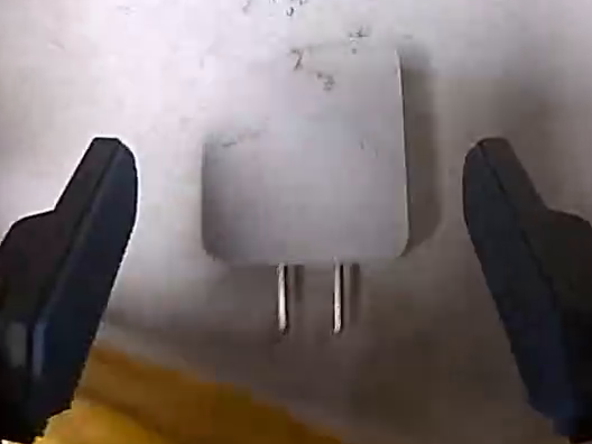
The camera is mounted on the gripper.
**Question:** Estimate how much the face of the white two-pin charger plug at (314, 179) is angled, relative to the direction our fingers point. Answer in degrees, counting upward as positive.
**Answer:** 36

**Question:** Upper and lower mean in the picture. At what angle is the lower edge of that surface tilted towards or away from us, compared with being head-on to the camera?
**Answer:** towards by 4°

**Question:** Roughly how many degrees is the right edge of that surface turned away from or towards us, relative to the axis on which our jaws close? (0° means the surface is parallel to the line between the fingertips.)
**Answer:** towards by 6°

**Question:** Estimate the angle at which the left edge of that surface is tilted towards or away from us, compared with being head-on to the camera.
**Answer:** away by 5°

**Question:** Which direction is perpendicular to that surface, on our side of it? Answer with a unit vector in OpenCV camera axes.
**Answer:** [-0.12, -0.01, -0.99]

